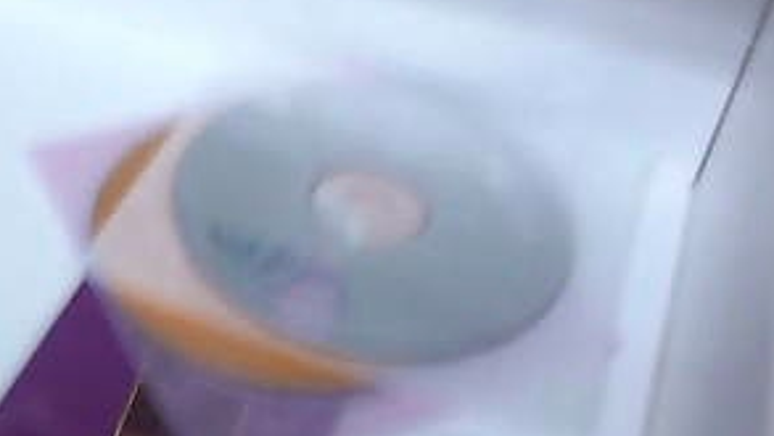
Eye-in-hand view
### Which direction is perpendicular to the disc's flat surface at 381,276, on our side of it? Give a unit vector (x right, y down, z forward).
(0.13, -0.68, -0.72)

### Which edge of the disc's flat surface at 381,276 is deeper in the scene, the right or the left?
Right.

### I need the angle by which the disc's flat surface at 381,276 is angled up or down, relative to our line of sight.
Up by 41°.

